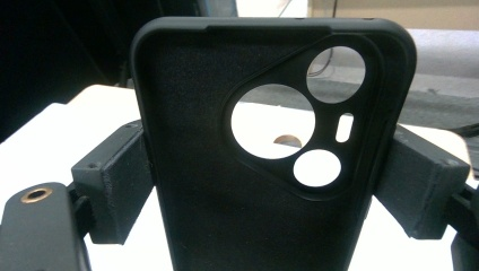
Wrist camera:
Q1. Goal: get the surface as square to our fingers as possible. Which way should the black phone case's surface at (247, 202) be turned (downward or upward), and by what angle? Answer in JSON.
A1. {"turn": "up", "degrees": 5}

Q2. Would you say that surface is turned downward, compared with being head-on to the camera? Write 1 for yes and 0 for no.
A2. 1

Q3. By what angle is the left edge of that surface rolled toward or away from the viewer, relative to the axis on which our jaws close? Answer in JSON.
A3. {"direction": "away", "degrees": 3}

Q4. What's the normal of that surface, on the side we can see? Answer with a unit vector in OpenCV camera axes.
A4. (-0.05, 0.39, -0.92)

